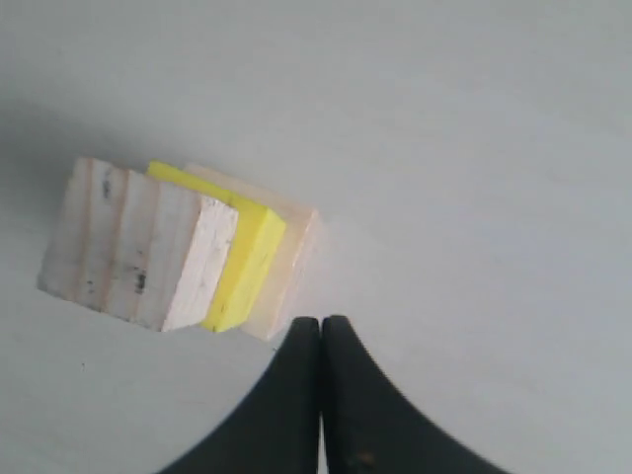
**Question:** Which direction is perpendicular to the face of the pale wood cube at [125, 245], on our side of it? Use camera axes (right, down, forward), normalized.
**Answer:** [-0.06, -0.02, -1.00]

